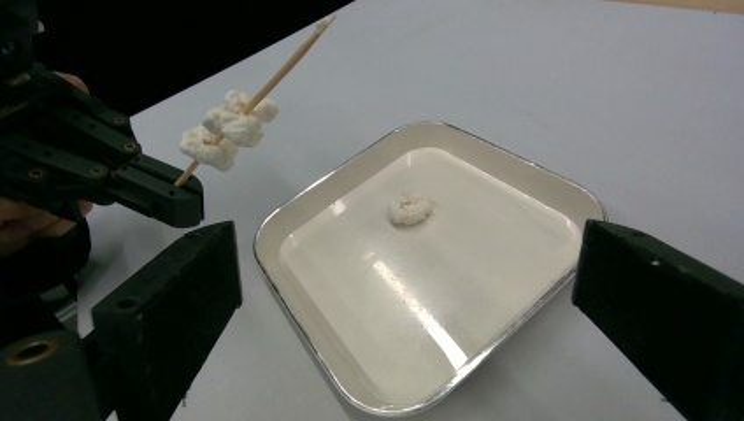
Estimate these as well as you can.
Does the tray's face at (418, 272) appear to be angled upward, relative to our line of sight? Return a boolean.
true
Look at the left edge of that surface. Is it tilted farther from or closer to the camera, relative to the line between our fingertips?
farther from the camera
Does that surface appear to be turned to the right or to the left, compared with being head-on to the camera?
to the left
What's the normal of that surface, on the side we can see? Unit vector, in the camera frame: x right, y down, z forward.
x=-0.27, y=-0.67, z=-0.69
